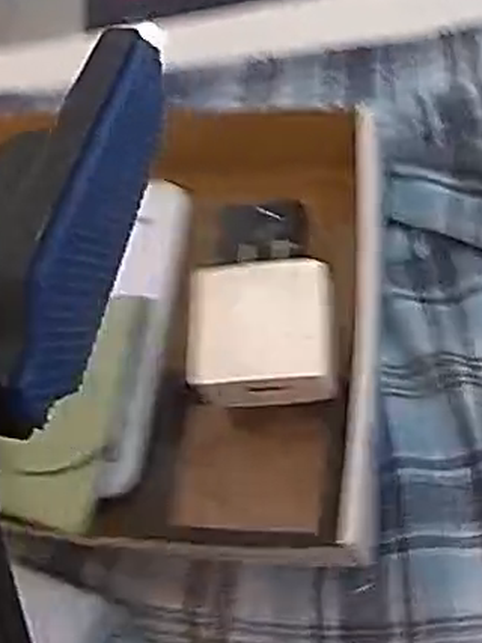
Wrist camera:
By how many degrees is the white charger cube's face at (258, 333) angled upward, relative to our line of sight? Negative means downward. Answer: 28
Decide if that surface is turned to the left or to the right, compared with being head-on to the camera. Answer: left
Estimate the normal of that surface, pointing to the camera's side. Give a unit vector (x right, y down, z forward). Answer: [-0.26, -0.47, -0.84]
